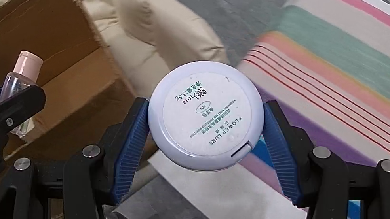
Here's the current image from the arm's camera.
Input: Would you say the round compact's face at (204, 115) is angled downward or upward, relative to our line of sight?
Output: upward
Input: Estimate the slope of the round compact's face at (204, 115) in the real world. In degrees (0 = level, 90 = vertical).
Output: 11°
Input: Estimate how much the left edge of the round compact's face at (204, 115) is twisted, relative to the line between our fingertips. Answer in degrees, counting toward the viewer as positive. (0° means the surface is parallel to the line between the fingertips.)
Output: 0
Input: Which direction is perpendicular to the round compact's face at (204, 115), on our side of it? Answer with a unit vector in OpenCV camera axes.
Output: x=-0.02, y=-0.27, z=-0.96
